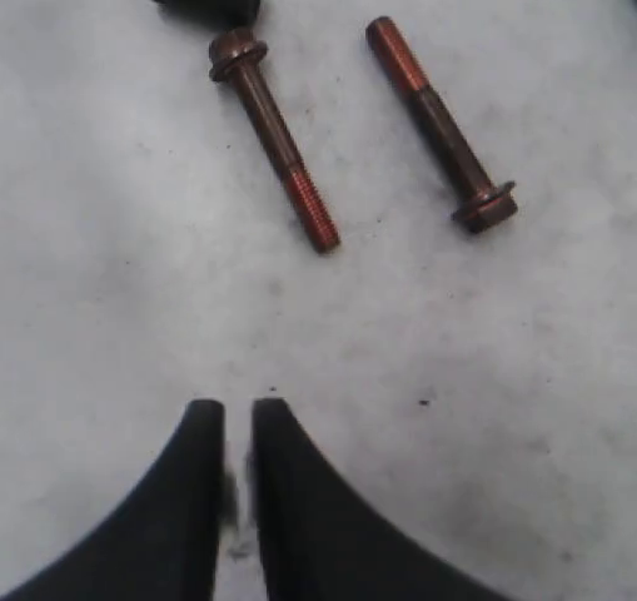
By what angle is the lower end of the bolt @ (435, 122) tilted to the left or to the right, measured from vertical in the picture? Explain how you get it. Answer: Ends: lower (495, 223); upper (375, 19)
Result: 31° to the right
